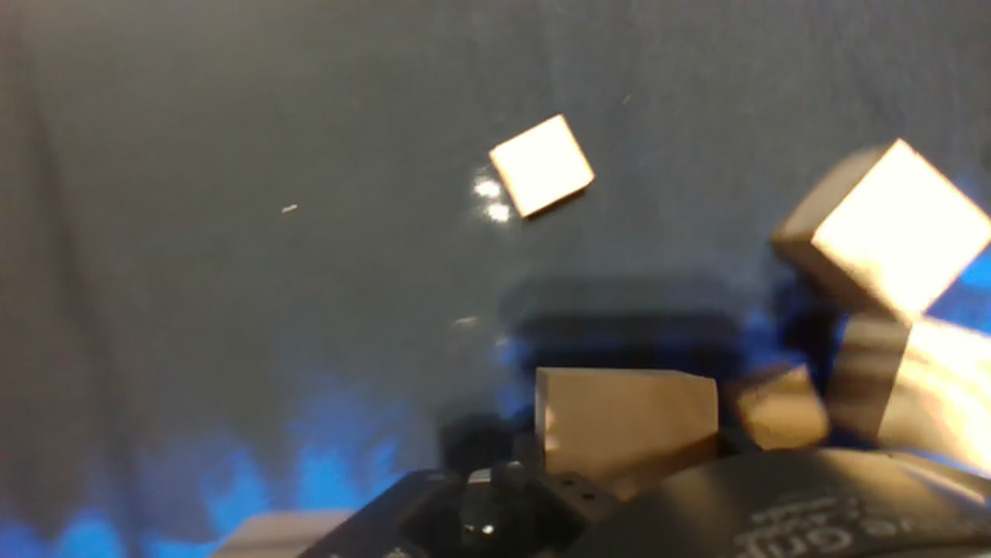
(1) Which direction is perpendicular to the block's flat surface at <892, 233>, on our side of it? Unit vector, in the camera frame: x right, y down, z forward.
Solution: (-0.03, 0.06, -1.00)
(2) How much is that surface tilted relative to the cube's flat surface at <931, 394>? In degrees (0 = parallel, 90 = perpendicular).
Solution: 0 degrees.
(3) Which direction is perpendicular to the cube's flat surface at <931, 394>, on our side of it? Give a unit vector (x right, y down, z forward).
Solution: (-0.02, 0.06, -1.00)
